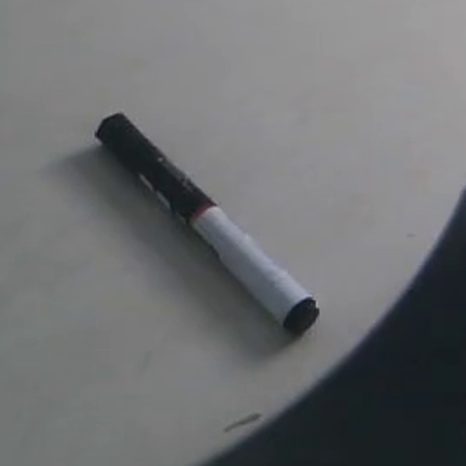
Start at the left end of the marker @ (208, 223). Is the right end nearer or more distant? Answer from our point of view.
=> nearer
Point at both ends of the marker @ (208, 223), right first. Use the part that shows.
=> (311, 324) and (102, 120)
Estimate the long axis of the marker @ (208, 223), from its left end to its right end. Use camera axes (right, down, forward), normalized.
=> (0.62, 0.61, -0.50)
